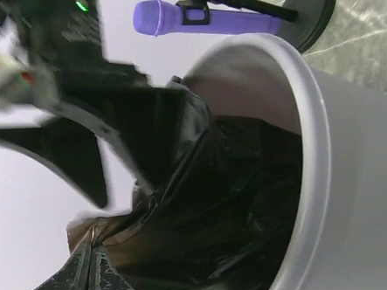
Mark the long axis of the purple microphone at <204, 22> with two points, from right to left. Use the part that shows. <280, 22> and <133, 22>
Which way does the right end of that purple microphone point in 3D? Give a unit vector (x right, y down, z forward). x=0.88, y=-0.07, z=0.47
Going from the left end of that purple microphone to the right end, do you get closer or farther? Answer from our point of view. farther
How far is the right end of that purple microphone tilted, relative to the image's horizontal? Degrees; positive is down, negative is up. 0
